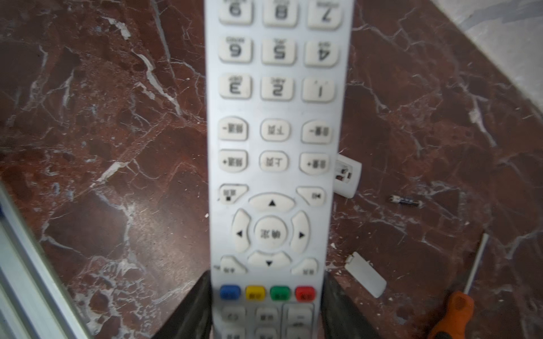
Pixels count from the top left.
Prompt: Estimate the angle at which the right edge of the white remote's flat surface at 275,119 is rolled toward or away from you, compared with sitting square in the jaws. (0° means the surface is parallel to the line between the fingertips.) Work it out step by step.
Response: Normal (right, down, forward): x=0.05, y=0.19, z=-0.98
Line between the fingertips: x=1.00, y=0.00, z=0.05
Result: 0 degrees

